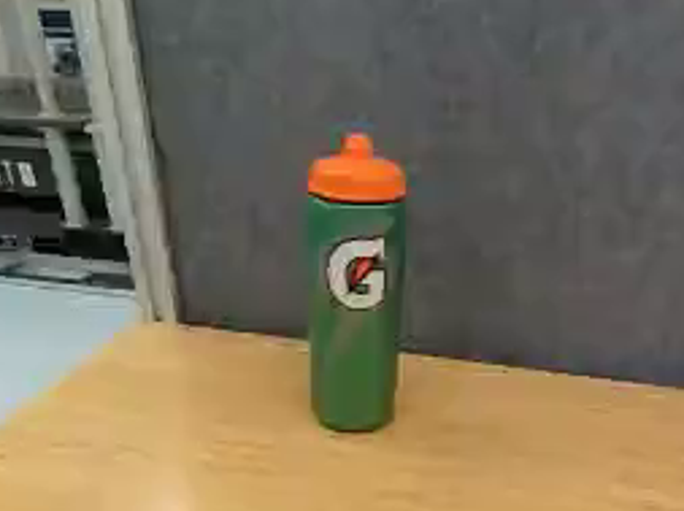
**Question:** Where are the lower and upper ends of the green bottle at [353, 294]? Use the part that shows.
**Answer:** [351, 431] and [356, 133]

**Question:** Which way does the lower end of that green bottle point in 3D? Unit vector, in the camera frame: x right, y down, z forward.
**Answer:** (-0.01, 0.96, 0.27)

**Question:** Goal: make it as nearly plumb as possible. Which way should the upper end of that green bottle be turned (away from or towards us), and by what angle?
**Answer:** Turn it 2° towards us.

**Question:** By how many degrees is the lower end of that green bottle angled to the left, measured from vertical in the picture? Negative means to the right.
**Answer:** 1

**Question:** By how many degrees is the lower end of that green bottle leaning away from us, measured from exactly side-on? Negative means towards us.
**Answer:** 19

